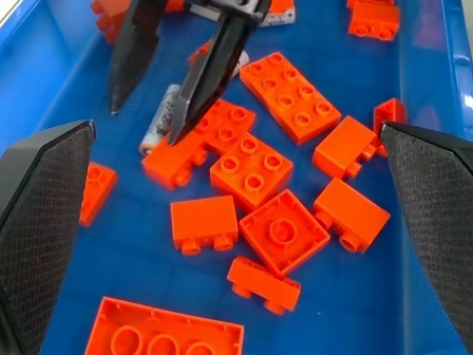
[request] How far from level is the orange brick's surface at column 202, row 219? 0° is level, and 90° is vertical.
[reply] 4 deg.
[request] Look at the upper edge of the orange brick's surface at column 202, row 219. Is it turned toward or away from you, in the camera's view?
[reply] Away from me.
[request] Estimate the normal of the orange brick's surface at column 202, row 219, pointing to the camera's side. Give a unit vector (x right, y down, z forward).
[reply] [-0.03, -0.44, -0.90]
